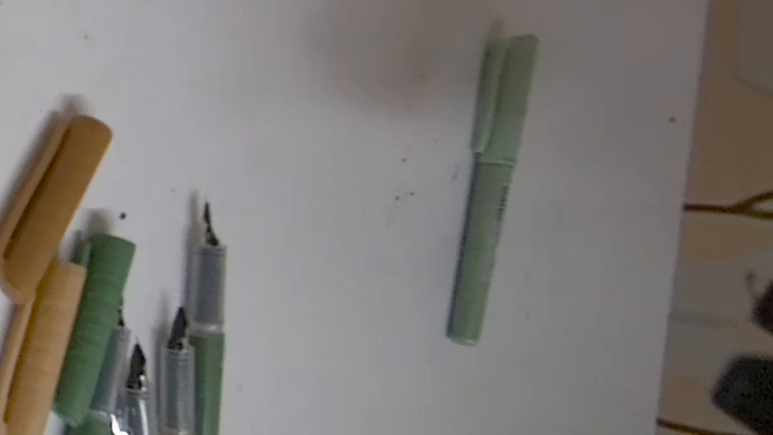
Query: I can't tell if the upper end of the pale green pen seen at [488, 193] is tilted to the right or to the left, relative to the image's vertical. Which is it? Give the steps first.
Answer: Ends: upper [516, 36]; lower [462, 344]
Result: Right.
